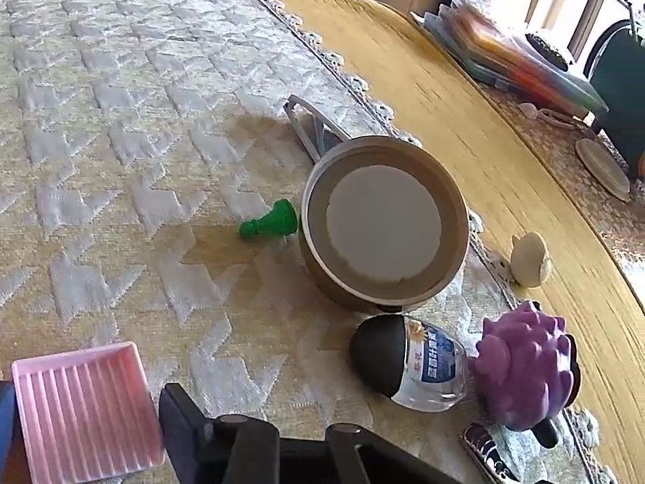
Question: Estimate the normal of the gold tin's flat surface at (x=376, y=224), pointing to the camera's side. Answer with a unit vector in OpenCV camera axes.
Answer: [0.12, -0.34, -0.93]

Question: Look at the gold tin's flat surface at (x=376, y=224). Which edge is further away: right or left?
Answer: right

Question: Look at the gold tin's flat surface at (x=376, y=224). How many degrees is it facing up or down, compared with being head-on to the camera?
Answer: 23° up

